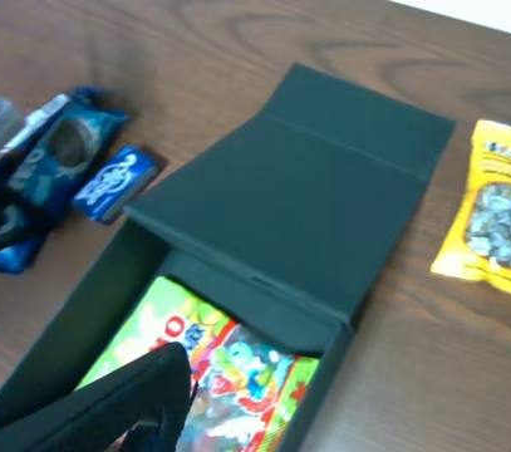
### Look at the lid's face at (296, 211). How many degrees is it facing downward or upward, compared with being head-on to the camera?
Up by 46°

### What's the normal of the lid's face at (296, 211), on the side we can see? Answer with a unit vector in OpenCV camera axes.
(-0.02, -0.70, -0.72)

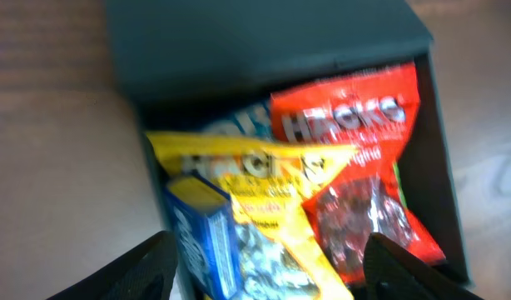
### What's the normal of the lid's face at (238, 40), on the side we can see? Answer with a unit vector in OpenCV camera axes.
(0.13, -0.42, -0.90)

